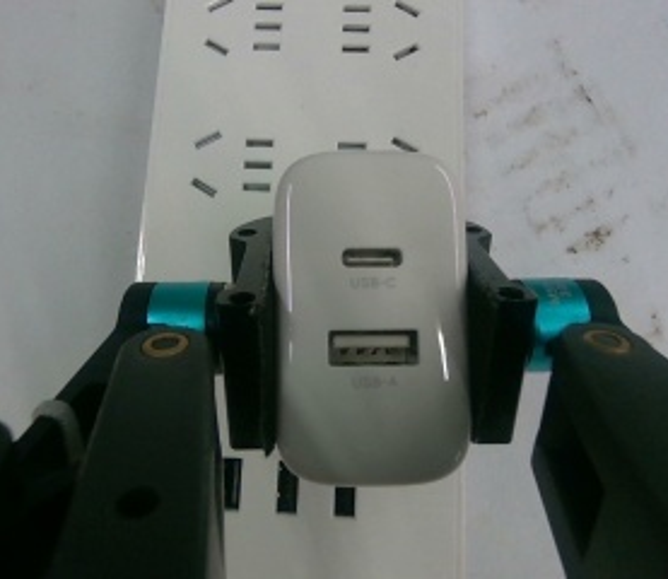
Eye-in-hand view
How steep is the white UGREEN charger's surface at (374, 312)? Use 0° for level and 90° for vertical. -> 1 degree.
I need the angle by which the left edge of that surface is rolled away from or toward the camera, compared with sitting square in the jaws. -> Away from the camera by 3 degrees.
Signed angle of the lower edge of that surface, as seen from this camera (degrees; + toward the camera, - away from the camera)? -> 7
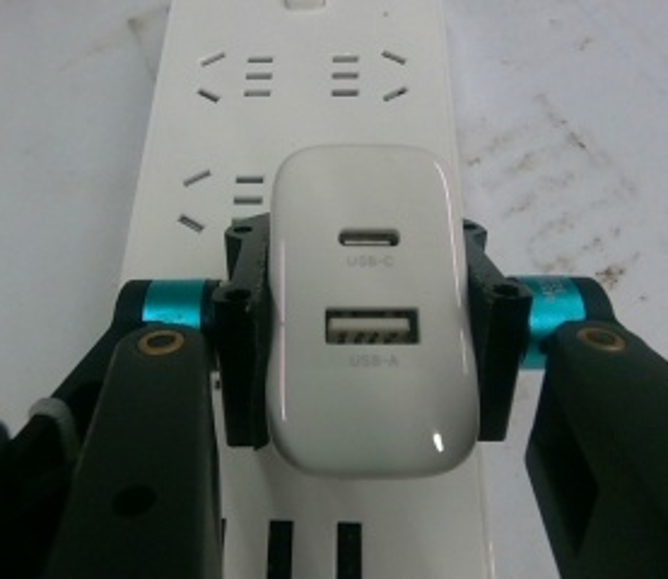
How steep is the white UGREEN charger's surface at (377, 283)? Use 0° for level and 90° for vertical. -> 4 degrees.
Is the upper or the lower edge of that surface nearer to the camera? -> The lower edge.
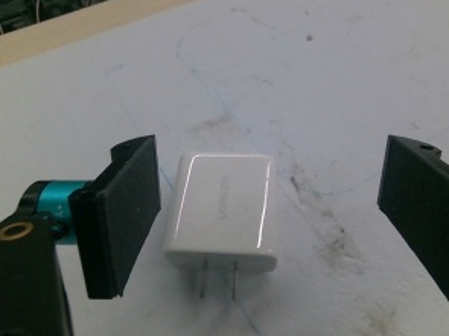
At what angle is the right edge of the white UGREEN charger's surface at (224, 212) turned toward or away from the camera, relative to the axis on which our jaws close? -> 0 degrees.
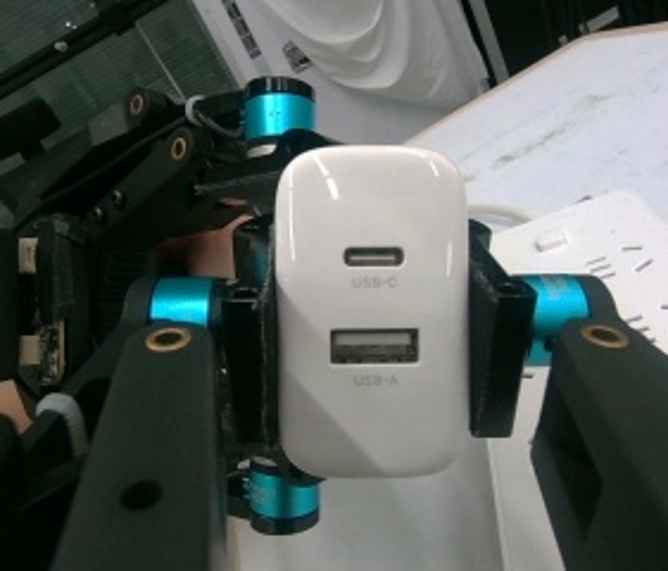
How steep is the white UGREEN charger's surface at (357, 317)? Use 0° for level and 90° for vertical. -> 69 degrees.
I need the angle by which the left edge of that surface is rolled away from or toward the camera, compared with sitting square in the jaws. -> Toward the camera by 1 degree.
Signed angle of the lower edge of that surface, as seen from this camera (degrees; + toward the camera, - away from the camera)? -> -7
